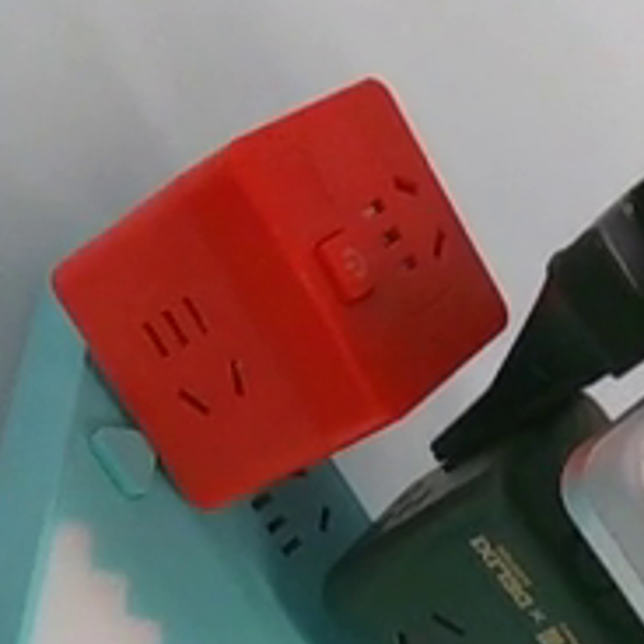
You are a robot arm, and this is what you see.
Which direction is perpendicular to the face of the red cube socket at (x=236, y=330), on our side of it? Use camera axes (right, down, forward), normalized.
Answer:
x=-0.49, y=0.35, z=-0.80
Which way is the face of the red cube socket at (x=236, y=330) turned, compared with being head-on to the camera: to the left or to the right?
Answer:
left
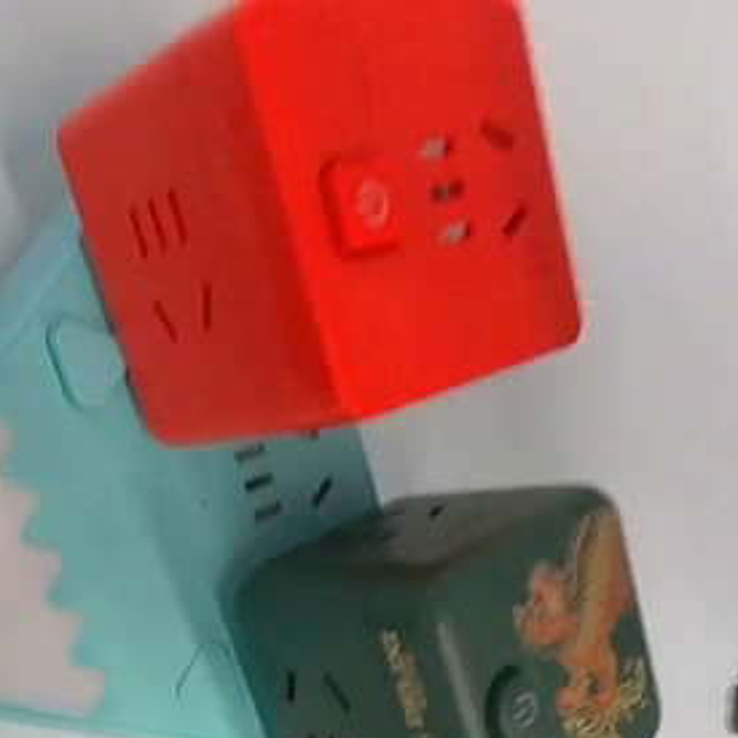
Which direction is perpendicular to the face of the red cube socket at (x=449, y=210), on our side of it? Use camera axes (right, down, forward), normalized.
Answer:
x=0.58, y=-0.08, z=-0.81
